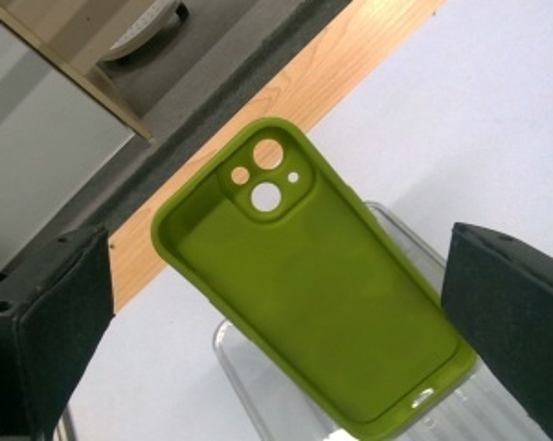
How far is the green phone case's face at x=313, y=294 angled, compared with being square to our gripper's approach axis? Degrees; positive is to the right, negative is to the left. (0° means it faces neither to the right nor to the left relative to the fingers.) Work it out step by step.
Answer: Normal (right, down, forward): [0.14, 0.23, -0.96]
Fingers: [-0.10, -0.30, 0.95]
Result: 2
